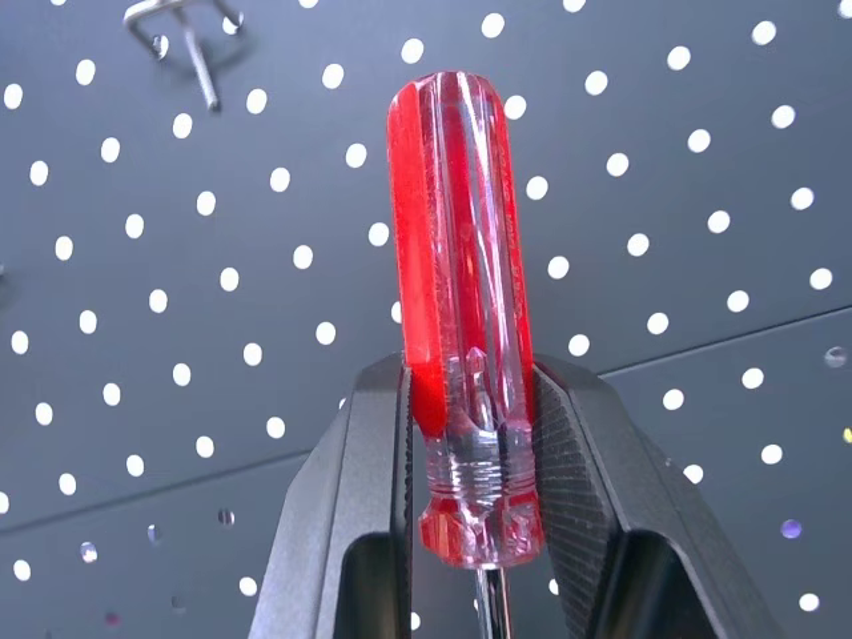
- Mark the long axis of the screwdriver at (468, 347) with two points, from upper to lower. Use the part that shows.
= (438, 72) and (498, 638)
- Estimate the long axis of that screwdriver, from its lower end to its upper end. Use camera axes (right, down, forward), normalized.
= (-0.10, -0.99, 0.07)
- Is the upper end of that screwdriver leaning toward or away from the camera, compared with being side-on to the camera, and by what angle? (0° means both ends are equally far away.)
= away from the camera by 1 degree
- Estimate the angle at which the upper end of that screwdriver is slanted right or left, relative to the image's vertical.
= left by 6 degrees
